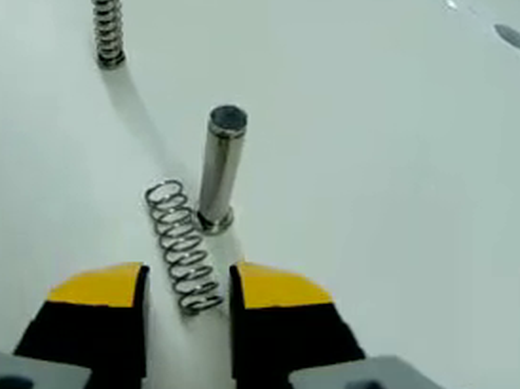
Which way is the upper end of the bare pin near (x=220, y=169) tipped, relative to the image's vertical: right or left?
right

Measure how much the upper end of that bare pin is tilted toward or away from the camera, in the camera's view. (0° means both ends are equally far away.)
toward the camera by 54°

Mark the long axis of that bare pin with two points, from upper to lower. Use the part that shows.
(x=230, y=104) and (x=209, y=233)

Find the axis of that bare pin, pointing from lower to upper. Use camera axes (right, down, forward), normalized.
(0.17, -0.56, -0.81)

